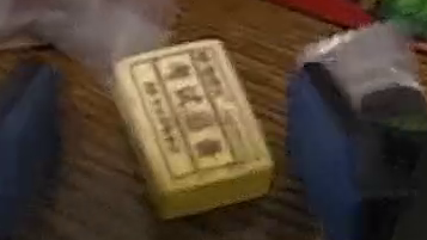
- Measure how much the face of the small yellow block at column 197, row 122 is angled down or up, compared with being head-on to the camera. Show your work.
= Normal (right, down, forward): [0.09, -0.56, -0.82]
Result: 34 degrees up
